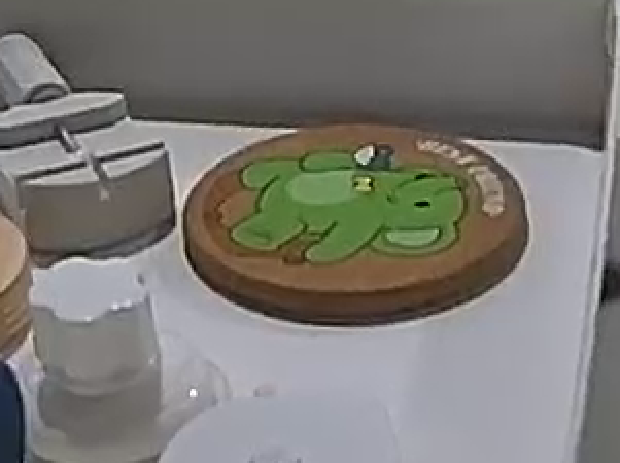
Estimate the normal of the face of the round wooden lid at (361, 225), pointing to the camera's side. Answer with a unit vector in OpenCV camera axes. x=-0.06, y=-0.86, z=-0.51
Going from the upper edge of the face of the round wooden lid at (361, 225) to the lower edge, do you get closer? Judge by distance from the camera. Yep
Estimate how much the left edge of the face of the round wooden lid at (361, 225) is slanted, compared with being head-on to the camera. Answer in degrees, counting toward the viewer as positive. -5
